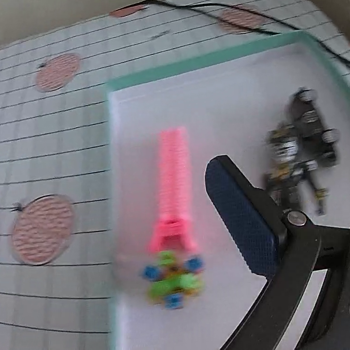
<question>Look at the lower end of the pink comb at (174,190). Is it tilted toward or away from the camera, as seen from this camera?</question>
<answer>Toward</answer>
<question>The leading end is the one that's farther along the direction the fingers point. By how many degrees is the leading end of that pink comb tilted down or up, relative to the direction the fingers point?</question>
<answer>Up by 28°</answer>
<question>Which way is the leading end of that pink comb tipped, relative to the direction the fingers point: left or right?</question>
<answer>Right</answer>
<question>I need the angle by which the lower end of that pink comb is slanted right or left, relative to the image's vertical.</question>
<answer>0°</answer>
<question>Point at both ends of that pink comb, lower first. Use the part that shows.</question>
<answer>(172,253) and (173,127)</answer>
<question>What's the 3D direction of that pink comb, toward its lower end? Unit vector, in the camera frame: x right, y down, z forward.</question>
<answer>x=0.03, y=0.89, z=-0.46</answer>
